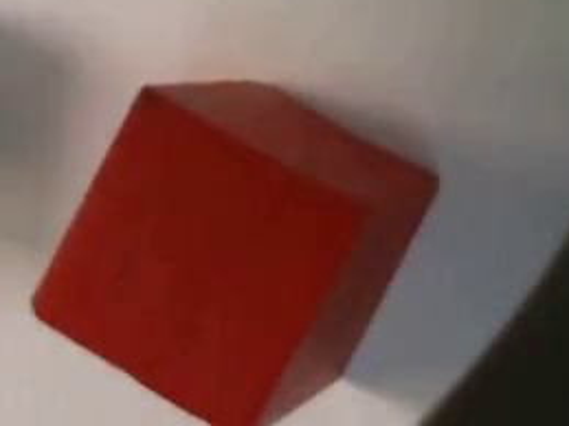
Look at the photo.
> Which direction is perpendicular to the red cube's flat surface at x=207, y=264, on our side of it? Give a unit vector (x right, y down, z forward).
(-0.37, 0.11, -0.92)
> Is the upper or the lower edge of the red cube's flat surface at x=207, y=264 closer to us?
upper
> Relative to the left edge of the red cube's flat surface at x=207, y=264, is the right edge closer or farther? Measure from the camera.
closer
